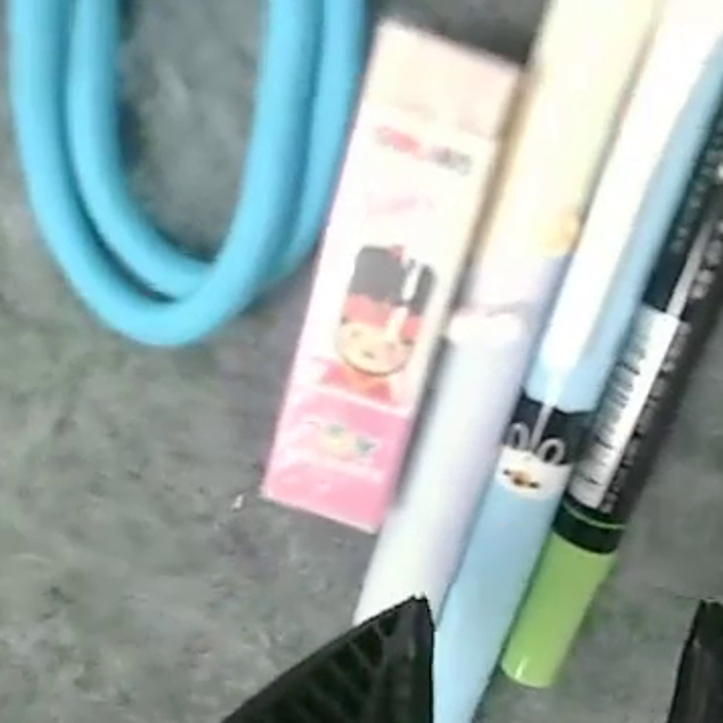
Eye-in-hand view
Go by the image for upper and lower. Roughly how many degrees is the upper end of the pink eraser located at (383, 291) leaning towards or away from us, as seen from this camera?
Towards by 12°

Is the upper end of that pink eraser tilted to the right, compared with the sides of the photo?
Yes

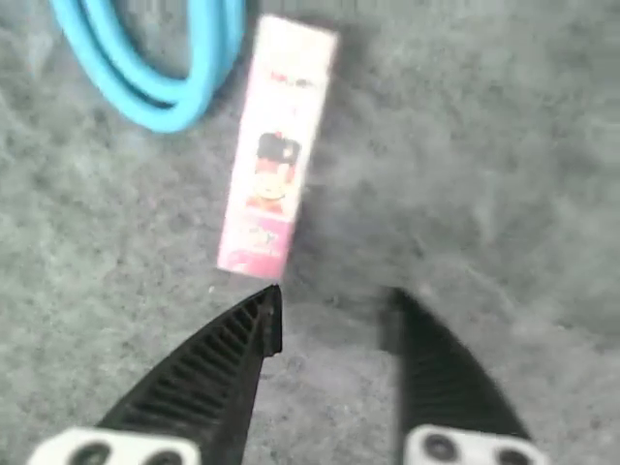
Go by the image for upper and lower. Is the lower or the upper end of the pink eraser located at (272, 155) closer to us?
Upper

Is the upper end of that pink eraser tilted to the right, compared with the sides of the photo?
Yes

